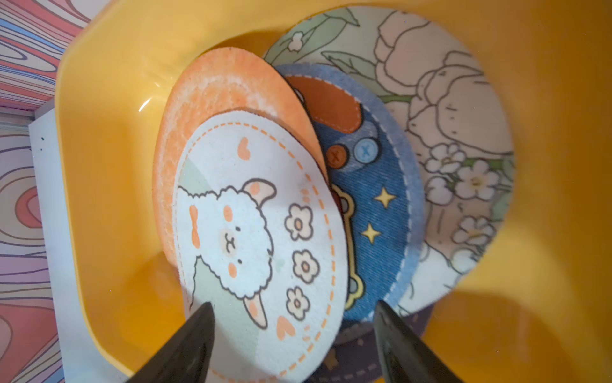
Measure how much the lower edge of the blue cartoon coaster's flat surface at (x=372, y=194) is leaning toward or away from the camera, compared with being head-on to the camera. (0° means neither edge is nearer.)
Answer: away by 5°
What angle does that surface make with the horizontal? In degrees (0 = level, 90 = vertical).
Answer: 2°
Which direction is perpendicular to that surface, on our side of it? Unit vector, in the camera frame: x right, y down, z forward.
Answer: x=-0.41, y=0.08, z=-0.91
